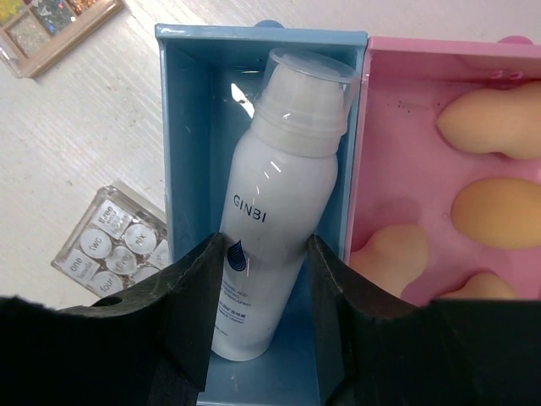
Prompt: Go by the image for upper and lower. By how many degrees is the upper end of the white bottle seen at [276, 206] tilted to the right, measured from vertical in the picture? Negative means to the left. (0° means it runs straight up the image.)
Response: 14

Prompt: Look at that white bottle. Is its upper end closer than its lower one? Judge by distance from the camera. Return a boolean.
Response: true

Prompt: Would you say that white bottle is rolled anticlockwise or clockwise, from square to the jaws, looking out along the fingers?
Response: clockwise

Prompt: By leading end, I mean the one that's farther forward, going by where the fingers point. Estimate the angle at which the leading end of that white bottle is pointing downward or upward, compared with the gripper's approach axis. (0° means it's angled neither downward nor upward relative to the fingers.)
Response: 69° upward

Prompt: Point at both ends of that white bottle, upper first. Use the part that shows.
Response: [314, 53] and [238, 362]

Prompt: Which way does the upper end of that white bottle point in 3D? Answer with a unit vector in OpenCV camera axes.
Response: [0.20, -0.85, -0.48]

